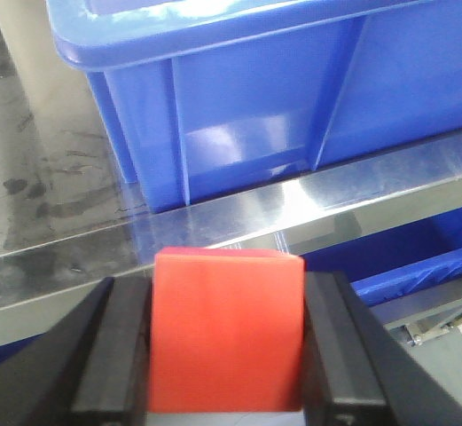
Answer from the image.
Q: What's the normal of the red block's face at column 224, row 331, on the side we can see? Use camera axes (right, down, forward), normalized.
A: [0.08, 0.05, -1.00]
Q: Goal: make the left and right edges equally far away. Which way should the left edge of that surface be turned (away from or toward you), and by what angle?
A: turn it away from me by 4°
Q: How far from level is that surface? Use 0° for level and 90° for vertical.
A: 34°
